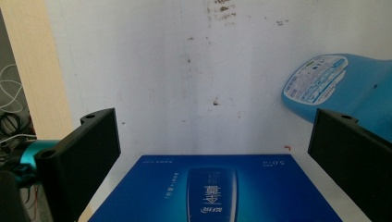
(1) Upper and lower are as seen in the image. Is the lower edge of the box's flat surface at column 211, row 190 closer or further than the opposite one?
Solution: closer
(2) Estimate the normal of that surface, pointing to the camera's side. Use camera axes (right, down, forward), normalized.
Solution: x=-0.04, y=-0.97, z=-0.23
